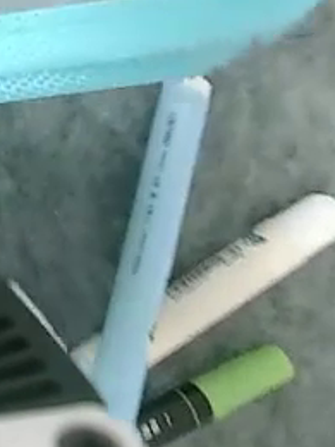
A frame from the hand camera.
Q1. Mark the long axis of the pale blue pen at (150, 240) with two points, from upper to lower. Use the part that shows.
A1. (194, 75) and (105, 414)

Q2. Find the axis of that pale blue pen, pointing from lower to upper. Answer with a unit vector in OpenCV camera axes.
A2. [0.27, -0.96, 0.02]

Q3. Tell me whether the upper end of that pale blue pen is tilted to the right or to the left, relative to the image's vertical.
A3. Right.

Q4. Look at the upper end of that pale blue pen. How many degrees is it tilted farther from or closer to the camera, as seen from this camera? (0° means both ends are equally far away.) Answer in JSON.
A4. {"direction": "none", "degrees": 0}

